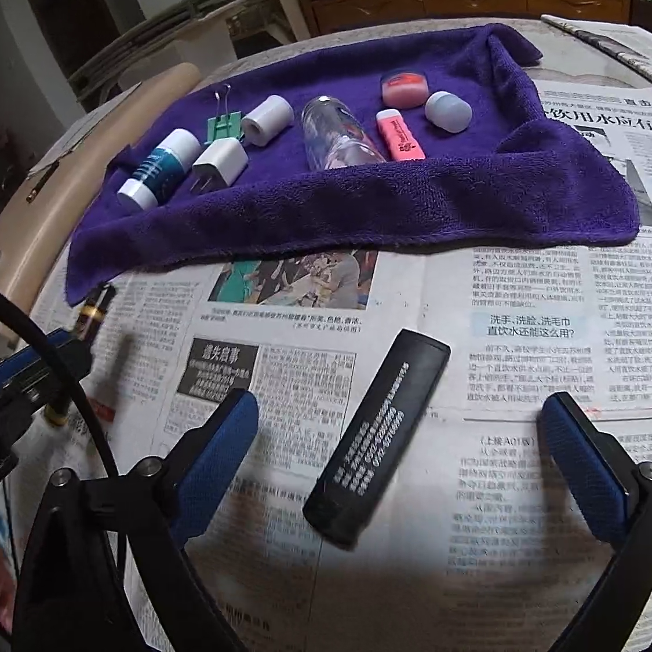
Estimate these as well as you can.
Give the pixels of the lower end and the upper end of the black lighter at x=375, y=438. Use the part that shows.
x=320, y=539 and x=428, y=335
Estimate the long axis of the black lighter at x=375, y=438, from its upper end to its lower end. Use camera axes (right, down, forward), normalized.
(-0.52, 0.82, -0.26)
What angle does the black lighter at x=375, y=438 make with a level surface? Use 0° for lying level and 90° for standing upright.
0°.
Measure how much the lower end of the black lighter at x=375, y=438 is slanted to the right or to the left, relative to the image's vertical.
To the left by 28°.
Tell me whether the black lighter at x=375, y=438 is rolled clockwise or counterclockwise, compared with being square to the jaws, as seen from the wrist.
Clockwise.
